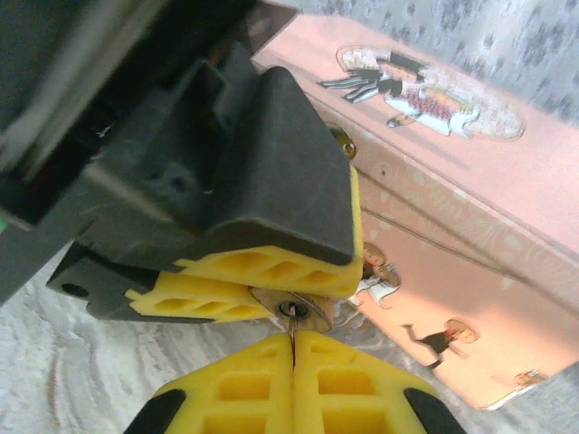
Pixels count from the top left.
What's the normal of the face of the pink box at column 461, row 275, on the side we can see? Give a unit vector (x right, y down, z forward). [-0.63, 0.39, -0.68]
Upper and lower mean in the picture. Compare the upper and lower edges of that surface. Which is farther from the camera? Lower.
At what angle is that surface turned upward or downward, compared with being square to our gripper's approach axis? 4 degrees down.
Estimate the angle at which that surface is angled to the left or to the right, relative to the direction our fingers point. 39 degrees left.
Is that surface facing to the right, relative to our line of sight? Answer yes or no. No.
